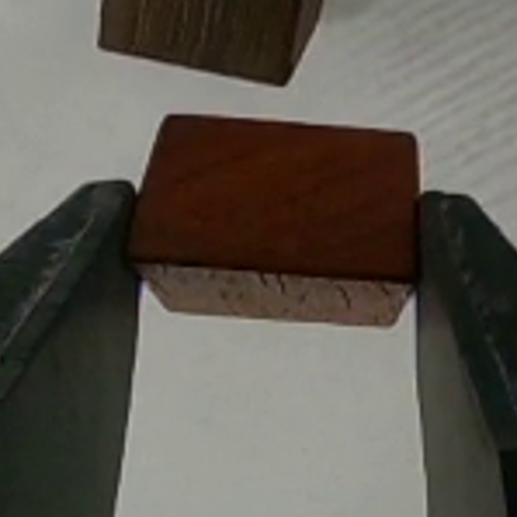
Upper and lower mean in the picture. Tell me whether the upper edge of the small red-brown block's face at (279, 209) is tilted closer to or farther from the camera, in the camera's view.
Farther from the camera.
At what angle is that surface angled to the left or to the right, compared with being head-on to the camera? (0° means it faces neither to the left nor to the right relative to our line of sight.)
3 degrees to the left.
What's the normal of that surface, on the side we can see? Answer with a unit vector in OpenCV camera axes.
(-0.05, -0.62, -0.78)
